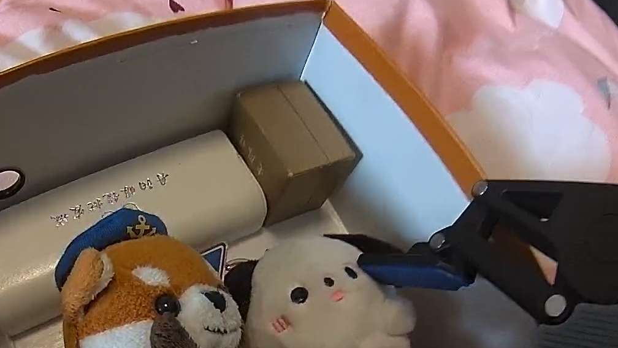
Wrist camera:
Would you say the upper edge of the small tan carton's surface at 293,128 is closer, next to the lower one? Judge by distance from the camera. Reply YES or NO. NO
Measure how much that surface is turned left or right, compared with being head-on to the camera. right by 18°
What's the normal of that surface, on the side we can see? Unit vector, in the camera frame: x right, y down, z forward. x=0.28, y=-0.52, z=-0.81
